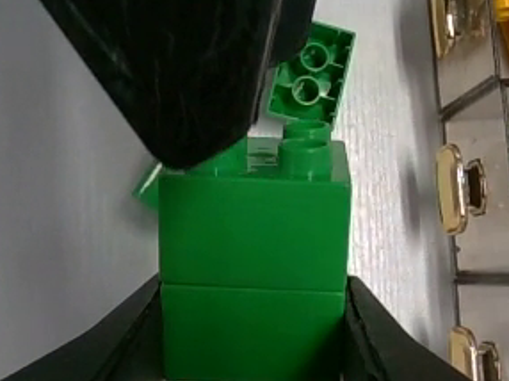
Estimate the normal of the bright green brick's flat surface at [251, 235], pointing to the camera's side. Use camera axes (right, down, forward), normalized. [-0.07, 0.29, -0.95]
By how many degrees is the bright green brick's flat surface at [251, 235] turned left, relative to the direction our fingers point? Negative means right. 2
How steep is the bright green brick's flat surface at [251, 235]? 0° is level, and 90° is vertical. 27°
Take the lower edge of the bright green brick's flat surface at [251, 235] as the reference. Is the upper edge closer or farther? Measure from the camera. closer
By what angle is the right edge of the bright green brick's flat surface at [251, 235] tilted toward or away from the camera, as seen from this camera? toward by 5°
